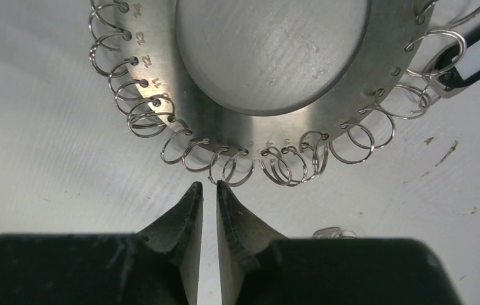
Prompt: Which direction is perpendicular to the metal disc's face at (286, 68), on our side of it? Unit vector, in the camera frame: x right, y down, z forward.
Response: x=0.05, y=0.50, z=-0.86

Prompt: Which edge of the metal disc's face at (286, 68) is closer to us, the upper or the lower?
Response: the upper edge

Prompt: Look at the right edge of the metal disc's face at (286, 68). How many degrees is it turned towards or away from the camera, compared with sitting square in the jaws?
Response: towards the camera by 3 degrees

